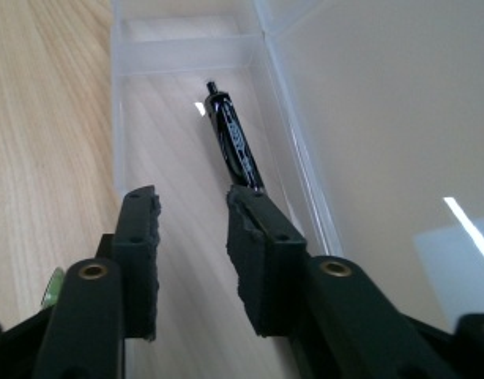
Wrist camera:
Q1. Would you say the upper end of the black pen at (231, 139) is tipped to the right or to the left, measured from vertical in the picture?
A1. Left.

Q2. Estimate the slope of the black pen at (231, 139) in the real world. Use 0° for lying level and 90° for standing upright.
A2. 6°.

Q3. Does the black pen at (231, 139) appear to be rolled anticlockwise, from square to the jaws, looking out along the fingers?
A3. Yes.

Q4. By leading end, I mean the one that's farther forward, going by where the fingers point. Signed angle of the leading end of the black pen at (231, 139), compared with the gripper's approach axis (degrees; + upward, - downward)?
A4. 53

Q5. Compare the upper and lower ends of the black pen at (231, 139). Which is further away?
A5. Upper.

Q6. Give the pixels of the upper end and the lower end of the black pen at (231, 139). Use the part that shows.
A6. (209, 82) and (252, 195)

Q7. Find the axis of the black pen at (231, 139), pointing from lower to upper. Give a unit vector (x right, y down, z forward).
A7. (-0.33, -0.91, 0.24)

